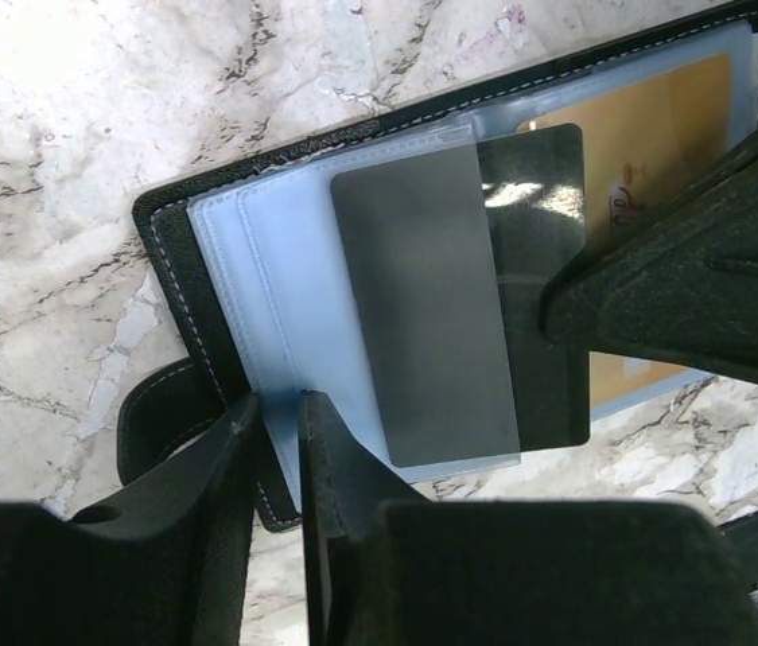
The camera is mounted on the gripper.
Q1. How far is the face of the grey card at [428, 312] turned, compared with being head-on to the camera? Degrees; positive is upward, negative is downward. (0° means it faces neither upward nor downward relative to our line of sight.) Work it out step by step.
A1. Normal (right, down, forward): [0.15, 0.39, -0.91]
Result: -23

